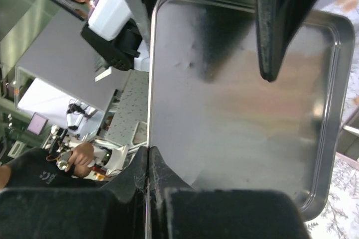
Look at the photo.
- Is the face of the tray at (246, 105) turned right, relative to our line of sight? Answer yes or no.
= Yes.
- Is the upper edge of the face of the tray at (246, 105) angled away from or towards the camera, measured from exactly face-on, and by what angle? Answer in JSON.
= {"direction": "towards", "degrees": 4}
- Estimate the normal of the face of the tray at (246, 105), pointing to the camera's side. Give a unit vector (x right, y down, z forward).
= (0.35, 0.11, -0.93)
